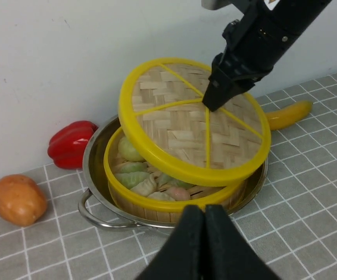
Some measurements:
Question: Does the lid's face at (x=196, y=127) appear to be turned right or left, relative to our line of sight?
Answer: Right

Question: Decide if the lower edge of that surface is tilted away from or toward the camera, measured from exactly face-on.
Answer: Toward the camera

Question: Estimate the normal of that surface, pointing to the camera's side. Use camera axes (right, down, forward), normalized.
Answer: x=0.33, y=-0.56, z=-0.77

